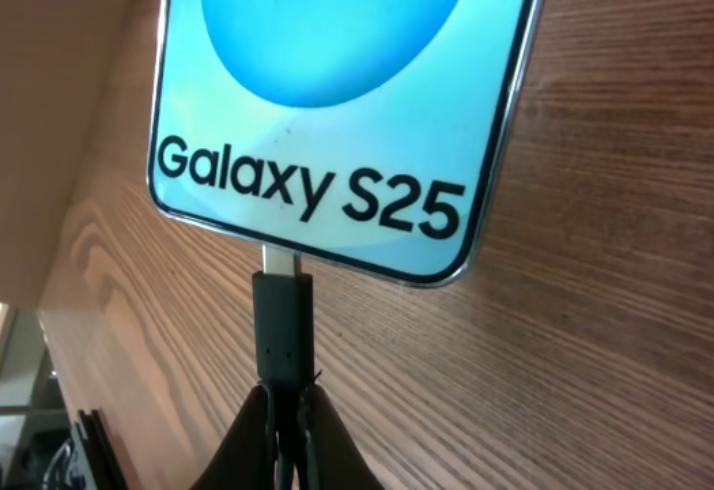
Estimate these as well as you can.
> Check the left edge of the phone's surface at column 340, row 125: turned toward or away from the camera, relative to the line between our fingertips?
Away
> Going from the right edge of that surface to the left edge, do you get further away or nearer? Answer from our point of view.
Further away
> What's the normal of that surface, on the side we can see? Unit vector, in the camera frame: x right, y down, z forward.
[-0.34, 0.09, -0.94]
